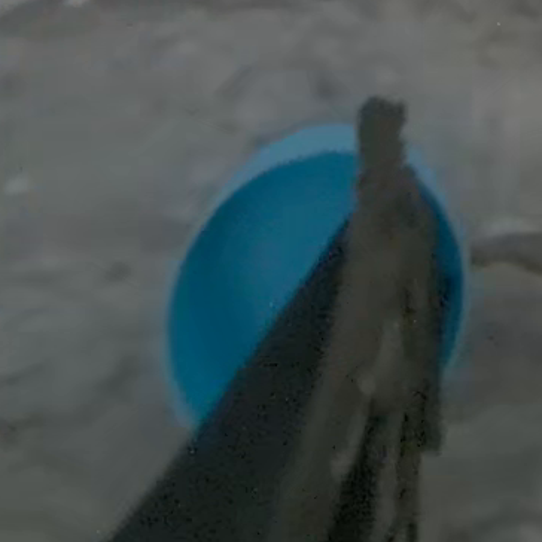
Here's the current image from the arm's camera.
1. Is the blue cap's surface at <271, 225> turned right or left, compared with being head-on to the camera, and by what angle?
7 degrees left.
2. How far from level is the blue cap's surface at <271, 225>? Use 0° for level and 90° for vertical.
4 degrees.
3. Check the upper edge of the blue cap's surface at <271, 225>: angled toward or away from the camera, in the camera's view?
Toward the camera.
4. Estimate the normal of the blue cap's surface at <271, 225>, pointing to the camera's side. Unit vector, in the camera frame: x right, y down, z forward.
x=-0.11, y=0.45, z=-0.89
